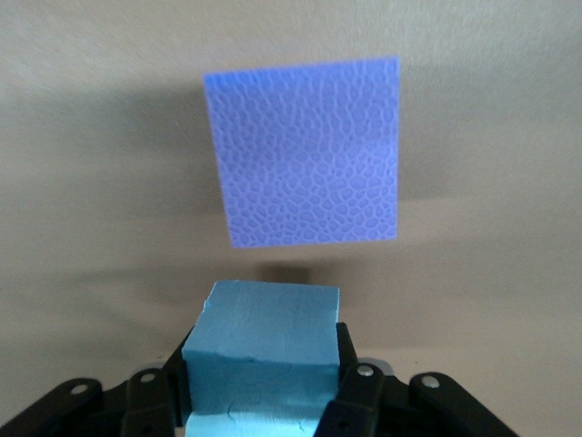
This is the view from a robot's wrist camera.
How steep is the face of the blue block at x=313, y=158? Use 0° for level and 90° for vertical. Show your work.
Normal (right, down, forward): x=-0.05, y=0.32, z=-0.95
Up: x=-0.05, y=0.36, z=-0.93
Result: 3 deg
